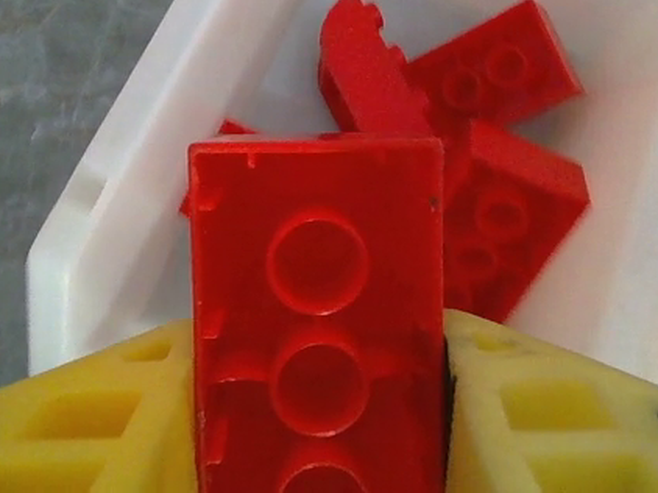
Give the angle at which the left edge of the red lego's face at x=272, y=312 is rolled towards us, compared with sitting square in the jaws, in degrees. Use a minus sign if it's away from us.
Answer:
5
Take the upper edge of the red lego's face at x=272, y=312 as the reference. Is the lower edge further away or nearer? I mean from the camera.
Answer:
Further away
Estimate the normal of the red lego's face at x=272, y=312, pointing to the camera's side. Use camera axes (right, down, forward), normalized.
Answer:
x=0.07, y=0.18, z=-0.98
